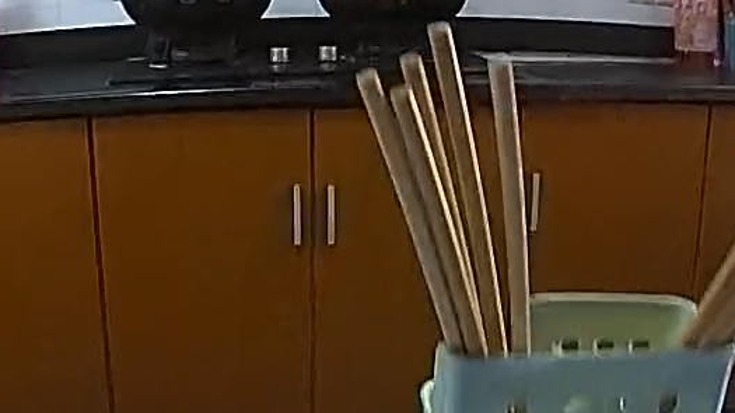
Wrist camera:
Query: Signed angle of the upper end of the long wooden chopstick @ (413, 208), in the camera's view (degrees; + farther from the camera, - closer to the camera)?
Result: -36
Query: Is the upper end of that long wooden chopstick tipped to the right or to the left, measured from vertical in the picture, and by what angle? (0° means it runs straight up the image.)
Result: left by 18 degrees
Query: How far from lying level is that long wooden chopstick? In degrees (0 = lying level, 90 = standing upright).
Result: 62 degrees
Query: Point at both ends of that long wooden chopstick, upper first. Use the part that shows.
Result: (364, 67) and (457, 350)
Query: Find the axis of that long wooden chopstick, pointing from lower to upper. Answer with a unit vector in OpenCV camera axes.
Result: [-0.29, -0.78, -0.56]
